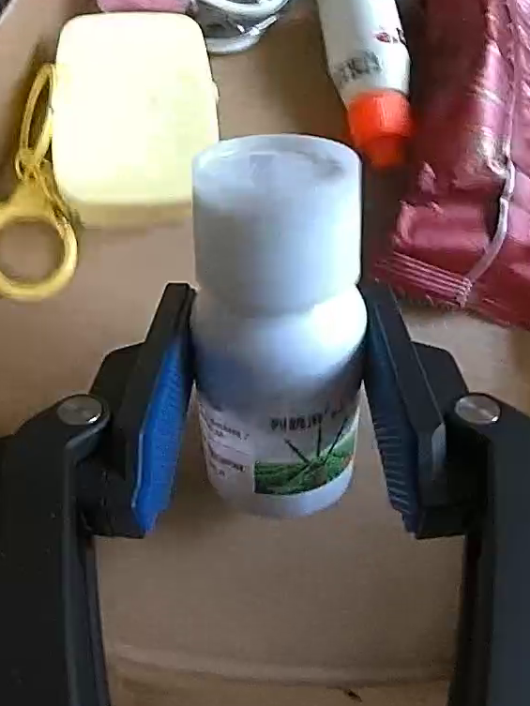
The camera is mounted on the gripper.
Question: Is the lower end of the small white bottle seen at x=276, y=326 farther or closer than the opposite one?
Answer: Farther

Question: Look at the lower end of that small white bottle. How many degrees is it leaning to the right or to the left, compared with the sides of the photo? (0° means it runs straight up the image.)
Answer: 1 degree to the left

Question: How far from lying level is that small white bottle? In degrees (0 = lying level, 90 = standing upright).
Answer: 41 degrees

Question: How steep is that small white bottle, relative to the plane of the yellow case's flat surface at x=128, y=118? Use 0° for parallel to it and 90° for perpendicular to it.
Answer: 34 degrees

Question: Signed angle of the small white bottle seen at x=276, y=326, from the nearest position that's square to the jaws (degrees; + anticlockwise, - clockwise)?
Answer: -1

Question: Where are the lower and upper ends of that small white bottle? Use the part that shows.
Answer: x=271, y=516 and x=280, y=135

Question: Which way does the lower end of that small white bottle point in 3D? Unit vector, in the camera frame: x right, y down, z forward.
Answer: (-0.01, 0.86, 0.51)

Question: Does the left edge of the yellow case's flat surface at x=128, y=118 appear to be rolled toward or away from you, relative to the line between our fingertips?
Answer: Toward me

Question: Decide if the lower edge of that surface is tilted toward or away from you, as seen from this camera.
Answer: Toward me

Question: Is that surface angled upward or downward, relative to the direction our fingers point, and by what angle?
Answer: 41 degrees upward

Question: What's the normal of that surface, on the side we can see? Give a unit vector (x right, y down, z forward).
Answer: (0.28, -0.08, -0.95)

